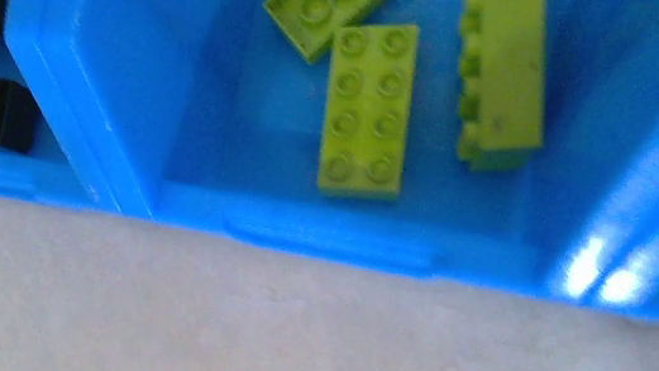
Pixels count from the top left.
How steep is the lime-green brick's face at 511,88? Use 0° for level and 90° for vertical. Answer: 4°
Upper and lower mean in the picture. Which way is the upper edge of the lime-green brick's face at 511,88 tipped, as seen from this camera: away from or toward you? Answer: away from me
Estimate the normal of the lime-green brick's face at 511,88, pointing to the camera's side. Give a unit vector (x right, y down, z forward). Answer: (-0.19, -0.22, -0.96)
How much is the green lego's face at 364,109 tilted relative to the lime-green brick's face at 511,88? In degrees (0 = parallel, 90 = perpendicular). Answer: 3°
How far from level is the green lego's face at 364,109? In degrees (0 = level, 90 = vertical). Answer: 1°
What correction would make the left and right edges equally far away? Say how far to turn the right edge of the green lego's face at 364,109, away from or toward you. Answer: turn it 5° away from me
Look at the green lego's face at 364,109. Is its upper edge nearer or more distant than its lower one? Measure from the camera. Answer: more distant
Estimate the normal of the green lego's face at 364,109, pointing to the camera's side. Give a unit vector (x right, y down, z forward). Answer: (-0.14, -0.21, -0.97)
